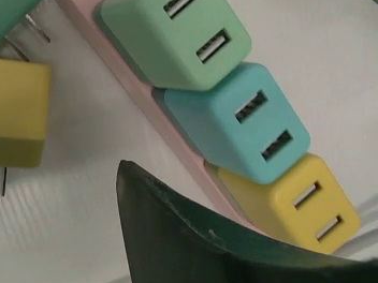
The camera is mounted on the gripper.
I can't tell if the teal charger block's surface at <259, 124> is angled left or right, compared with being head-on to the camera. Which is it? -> Right.
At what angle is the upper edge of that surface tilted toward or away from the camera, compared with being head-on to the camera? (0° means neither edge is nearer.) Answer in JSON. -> {"direction": "toward", "degrees": 14}
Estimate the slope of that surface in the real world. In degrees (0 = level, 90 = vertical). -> 2 degrees.
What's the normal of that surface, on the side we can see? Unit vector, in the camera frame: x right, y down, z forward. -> (0.47, 0.23, -0.85)
